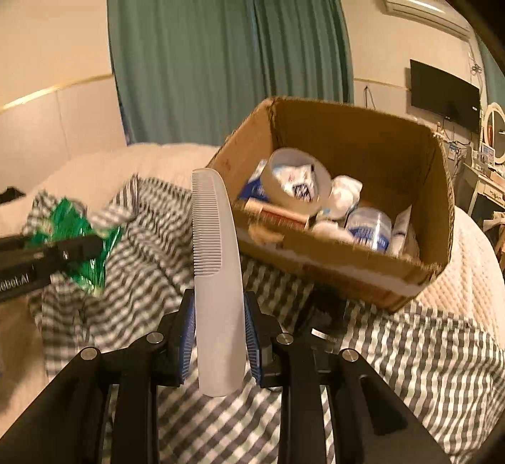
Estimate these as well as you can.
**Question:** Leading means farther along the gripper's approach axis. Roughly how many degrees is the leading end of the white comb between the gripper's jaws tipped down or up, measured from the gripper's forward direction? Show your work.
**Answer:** Ends: upper 209,167; lower 226,396
Axis, lower to upper (right, down, forward): [-0.15, -0.85, 0.51]
Fingers: [-0.15, -0.22, 0.96]
Result: up by 45°

